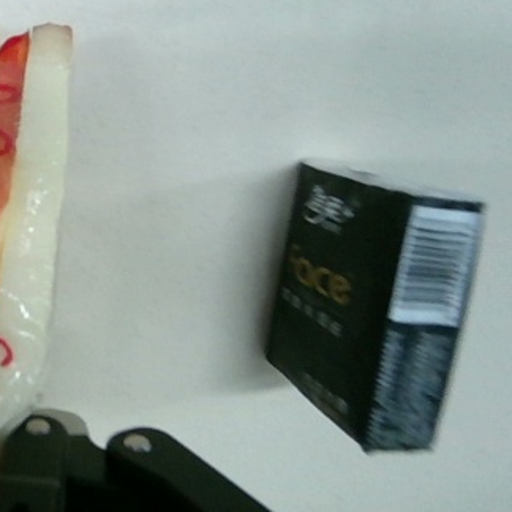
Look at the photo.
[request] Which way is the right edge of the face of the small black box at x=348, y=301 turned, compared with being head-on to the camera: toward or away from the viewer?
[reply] toward the viewer
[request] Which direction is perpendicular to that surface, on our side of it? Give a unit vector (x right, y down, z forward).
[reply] (-0.84, -0.05, -0.54)
